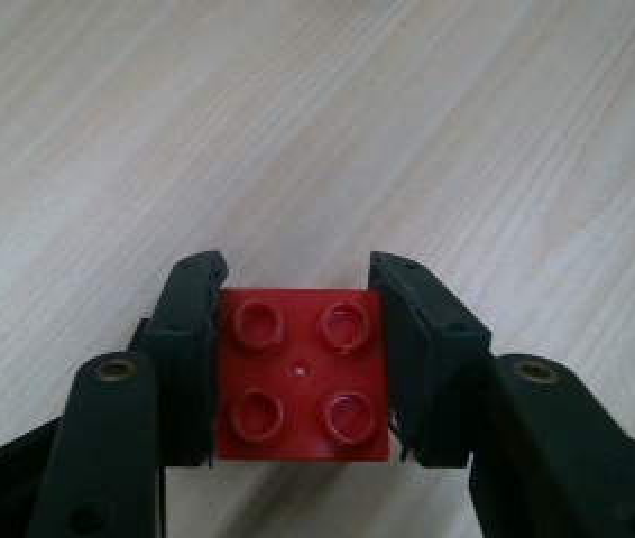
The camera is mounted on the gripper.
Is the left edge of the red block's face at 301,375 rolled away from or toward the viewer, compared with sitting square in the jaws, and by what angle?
away from the viewer by 1 deg

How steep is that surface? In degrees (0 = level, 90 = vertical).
1 deg

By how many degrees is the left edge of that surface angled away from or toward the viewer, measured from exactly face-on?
toward the viewer by 4 deg

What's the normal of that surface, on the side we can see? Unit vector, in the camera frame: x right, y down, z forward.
(0.10, -0.31, -0.94)

